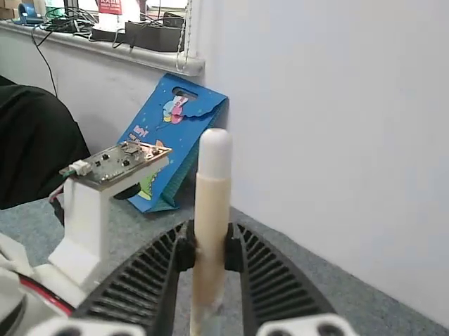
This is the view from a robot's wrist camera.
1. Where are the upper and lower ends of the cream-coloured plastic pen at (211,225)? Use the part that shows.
(214,128) and (208,335)
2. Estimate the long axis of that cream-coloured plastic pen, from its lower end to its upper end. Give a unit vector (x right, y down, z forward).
x=0.04, y=-0.96, z=-0.27
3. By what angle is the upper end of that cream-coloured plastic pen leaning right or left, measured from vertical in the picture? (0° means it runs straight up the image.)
Right by 2 degrees
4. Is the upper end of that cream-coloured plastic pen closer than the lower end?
Yep
